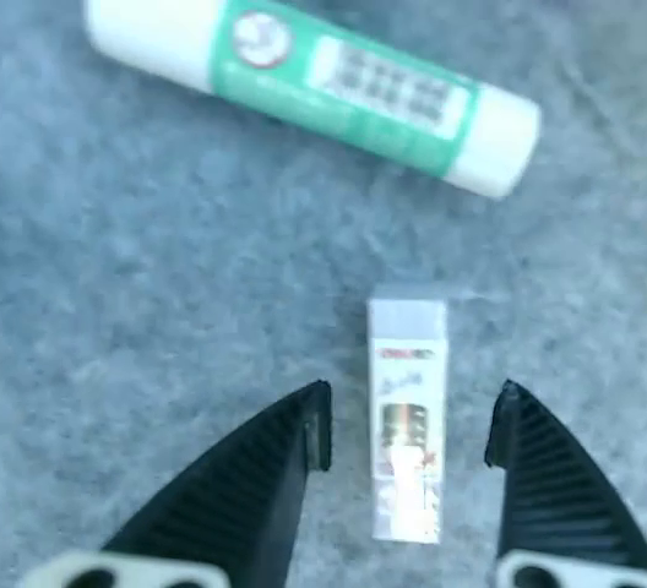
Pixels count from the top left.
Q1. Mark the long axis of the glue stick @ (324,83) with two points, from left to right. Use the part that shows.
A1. (83,6) and (533,150)

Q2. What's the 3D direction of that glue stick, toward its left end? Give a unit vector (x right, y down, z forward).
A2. x=-0.96, y=-0.28, z=-0.01

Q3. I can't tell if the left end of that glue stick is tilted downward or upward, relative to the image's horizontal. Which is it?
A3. up

